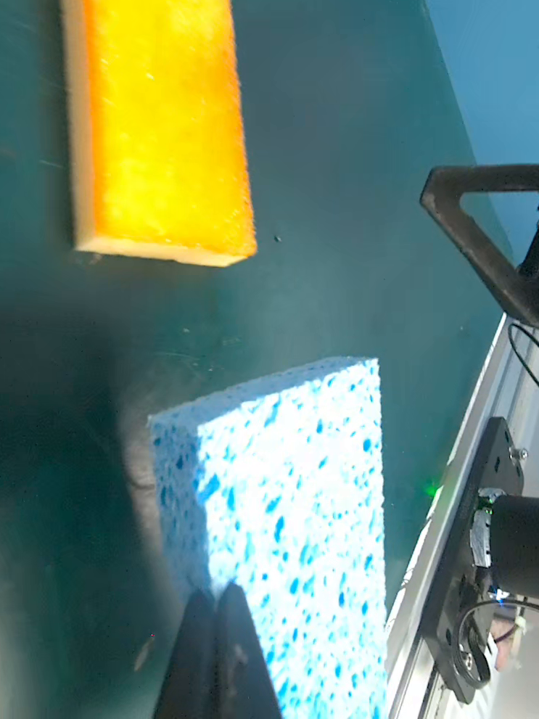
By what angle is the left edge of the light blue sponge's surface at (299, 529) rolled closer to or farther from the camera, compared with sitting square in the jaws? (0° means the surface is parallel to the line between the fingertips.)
closer to the camera by 39°

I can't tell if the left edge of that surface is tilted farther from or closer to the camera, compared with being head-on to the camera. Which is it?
closer to the camera

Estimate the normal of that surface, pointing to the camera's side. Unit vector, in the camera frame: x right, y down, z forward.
[0.72, 0.03, -0.69]

